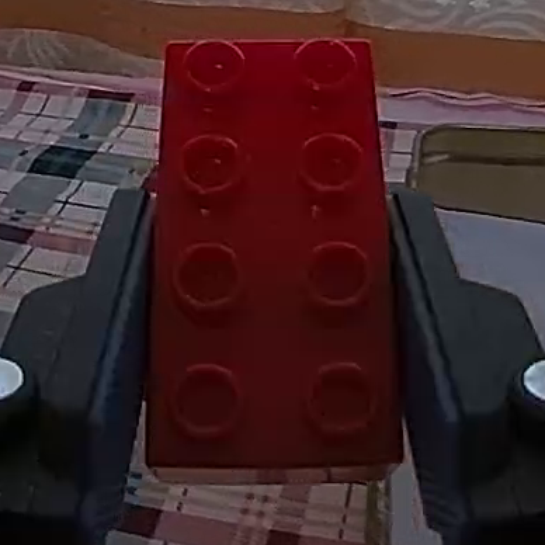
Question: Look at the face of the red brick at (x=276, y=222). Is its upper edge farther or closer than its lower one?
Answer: Farther.

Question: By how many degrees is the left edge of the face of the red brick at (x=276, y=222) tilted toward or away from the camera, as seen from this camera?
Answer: 0°.

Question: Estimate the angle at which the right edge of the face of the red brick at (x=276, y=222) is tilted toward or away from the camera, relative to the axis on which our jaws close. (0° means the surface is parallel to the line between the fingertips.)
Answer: Toward by 1°.

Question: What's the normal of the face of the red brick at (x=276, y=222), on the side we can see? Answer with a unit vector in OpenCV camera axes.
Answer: [0.00, -0.35, -0.94]

